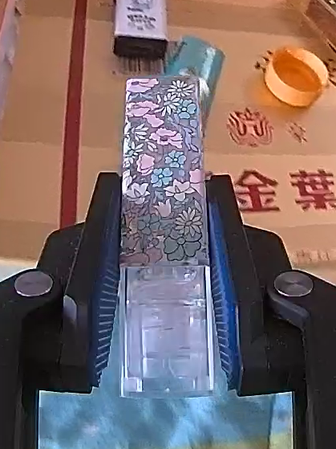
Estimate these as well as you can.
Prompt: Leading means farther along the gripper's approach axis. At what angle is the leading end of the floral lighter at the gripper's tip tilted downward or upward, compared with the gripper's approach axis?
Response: 44° up

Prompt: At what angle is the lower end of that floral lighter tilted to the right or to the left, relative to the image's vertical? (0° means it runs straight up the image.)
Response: 2° right

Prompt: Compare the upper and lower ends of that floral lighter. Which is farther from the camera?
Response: upper

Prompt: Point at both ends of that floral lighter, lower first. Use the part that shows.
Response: <172, 396> and <158, 75>

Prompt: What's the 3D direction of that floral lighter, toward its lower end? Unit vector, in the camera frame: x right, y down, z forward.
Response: x=0.04, y=0.98, z=-0.20

